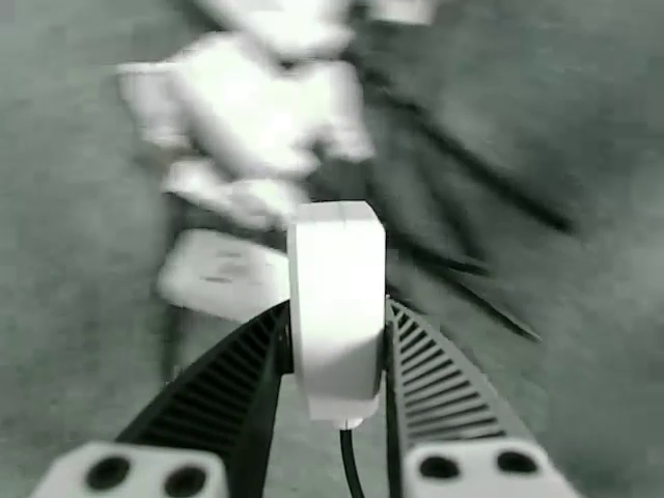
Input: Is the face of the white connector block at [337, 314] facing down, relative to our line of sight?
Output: Yes
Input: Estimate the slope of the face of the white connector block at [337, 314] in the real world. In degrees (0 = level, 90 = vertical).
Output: 7°
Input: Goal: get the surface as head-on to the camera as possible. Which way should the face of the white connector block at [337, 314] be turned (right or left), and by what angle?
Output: Turn it left by 2°
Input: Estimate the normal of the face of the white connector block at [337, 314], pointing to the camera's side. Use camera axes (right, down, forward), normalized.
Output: x=0.01, y=0.37, z=-0.93
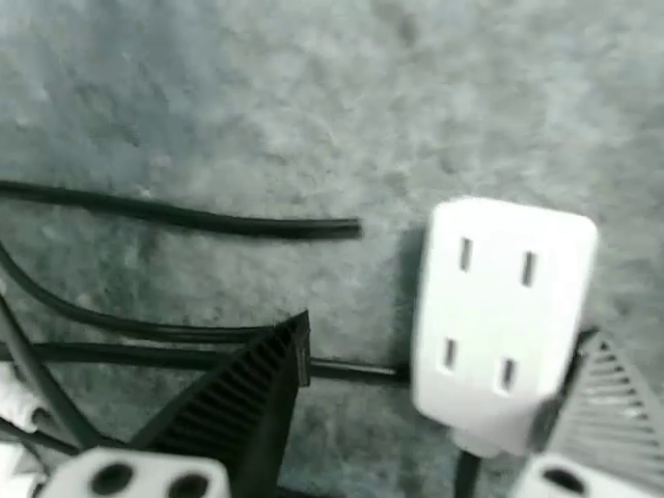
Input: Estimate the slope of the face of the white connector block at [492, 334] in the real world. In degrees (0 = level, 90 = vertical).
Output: 16°
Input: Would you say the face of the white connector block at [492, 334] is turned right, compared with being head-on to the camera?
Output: No
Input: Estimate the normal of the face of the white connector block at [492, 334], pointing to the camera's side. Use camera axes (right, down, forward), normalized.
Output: x=-0.46, y=0.21, z=-0.86
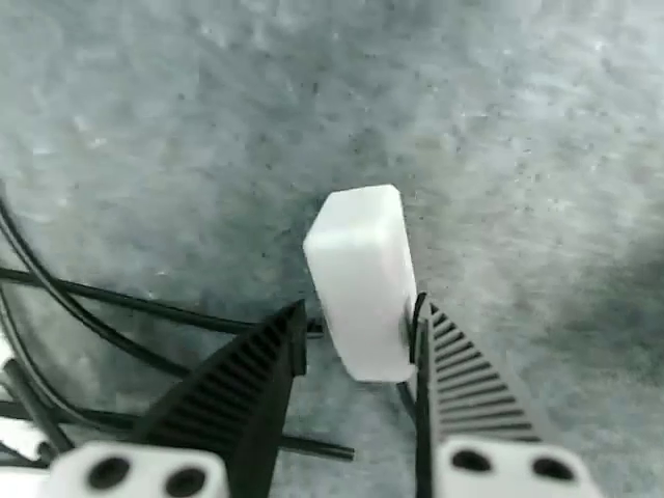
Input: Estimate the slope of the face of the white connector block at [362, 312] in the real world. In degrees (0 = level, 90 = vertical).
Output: 16°
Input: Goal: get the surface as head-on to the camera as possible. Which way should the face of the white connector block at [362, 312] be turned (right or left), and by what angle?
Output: Turn it right by 6°
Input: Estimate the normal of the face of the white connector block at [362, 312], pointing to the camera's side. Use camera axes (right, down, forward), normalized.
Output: x=-0.13, y=0.58, z=-0.81
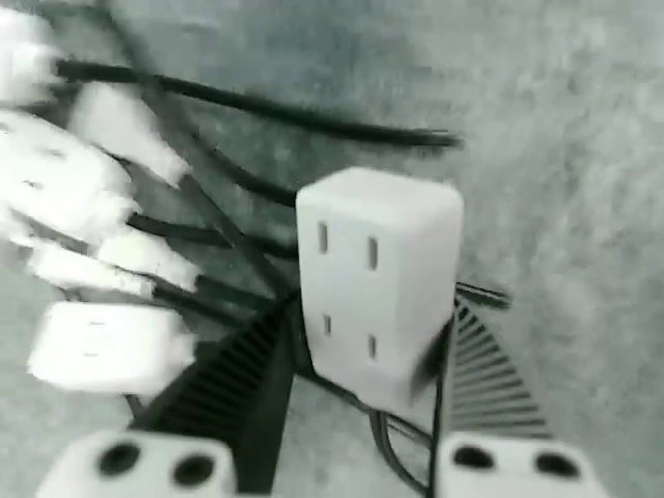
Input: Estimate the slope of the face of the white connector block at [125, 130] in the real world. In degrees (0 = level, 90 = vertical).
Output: 2°
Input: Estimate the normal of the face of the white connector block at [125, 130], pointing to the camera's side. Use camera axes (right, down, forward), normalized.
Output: x=-0.16, y=0.31, z=-0.94
